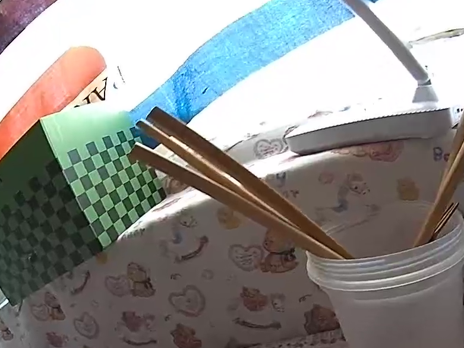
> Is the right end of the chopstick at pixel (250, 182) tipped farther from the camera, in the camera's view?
Yes
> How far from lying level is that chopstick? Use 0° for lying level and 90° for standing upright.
58 degrees
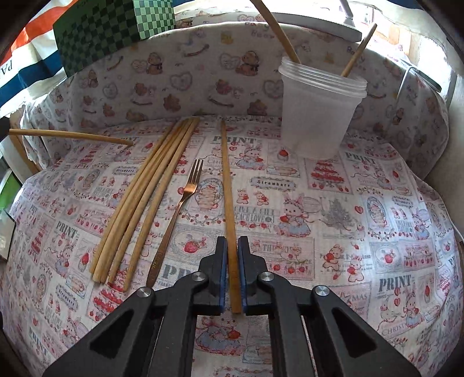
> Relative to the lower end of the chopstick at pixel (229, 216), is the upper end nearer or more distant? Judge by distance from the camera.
More distant
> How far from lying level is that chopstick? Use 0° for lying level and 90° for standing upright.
3 degrees
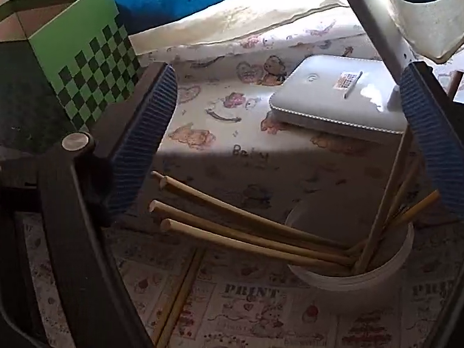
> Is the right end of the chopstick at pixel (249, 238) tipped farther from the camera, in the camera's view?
Yes
